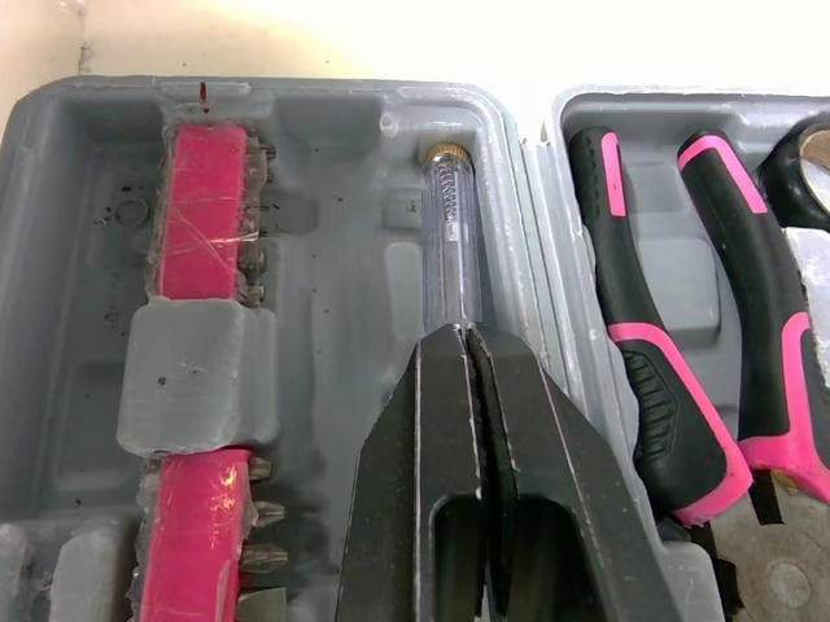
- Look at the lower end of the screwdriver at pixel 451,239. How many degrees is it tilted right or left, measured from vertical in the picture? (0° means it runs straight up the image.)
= right by 1°
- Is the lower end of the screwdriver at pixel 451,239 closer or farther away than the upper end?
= closer
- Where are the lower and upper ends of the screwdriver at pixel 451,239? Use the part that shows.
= 453,332 and 449,143
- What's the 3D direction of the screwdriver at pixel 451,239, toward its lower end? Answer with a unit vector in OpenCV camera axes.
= [-0.01, 0.93, -0.37]
